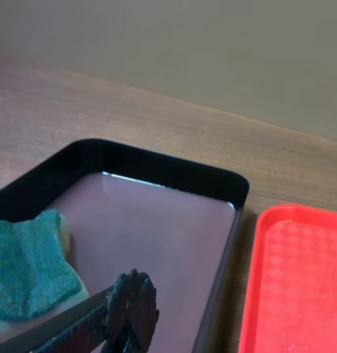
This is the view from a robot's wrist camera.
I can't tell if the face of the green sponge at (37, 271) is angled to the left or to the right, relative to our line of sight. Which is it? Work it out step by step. Normal (right, down, forward): (-0.11, -0.78, -0.61)
Result: left
